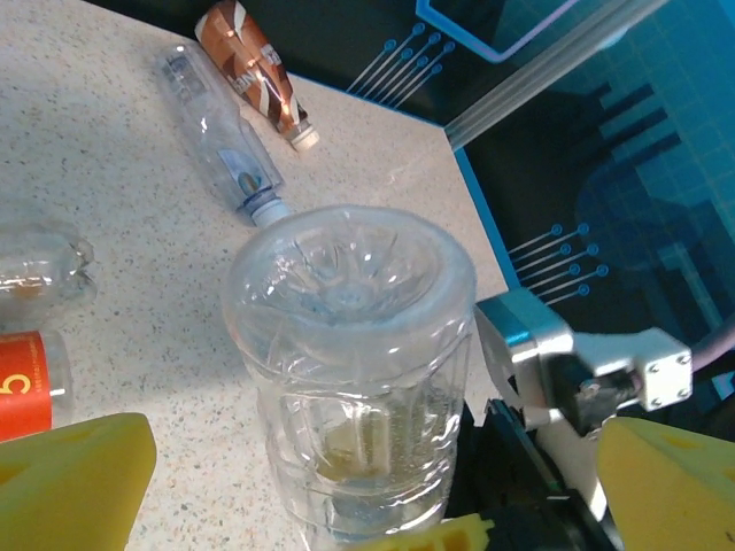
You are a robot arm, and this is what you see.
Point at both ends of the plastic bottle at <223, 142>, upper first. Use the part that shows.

<171, 47> and <269, 225>

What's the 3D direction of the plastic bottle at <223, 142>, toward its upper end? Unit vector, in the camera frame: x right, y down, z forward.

x=-0.47, y=-0.88, z=-0.08

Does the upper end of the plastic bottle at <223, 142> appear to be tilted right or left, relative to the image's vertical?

left

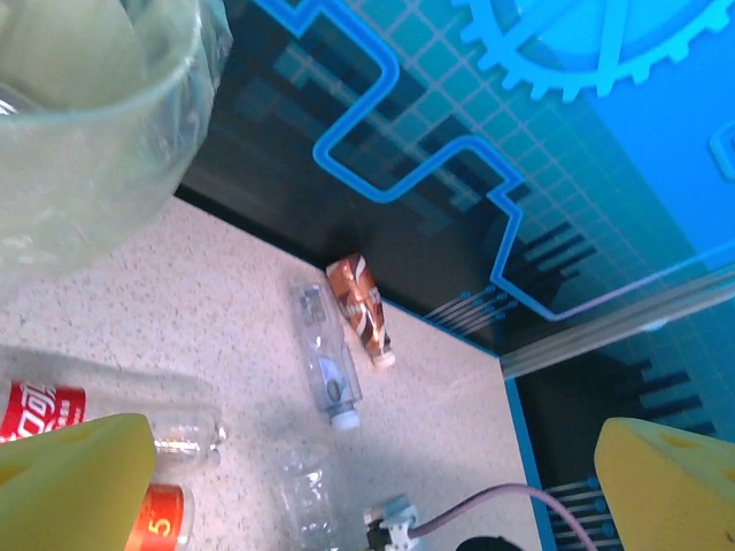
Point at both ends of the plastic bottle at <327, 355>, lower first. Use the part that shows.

<346, 430> and <309, 284>

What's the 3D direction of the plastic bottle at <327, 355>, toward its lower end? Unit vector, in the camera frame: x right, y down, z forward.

x=0.27, y=0.91, z=-0.33

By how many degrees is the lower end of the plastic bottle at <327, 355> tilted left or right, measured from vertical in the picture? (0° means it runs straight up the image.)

right by 14°

